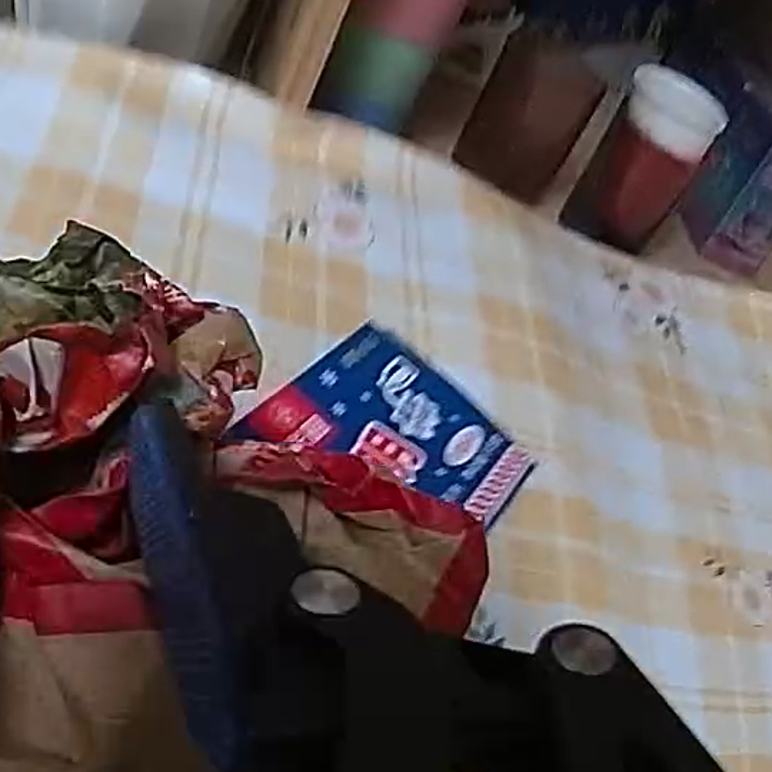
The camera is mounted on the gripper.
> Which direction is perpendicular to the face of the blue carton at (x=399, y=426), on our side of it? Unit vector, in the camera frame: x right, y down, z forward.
x=0.44, y=-0.63, z=-0.65
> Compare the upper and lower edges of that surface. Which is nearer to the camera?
Lower
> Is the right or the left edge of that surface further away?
Right
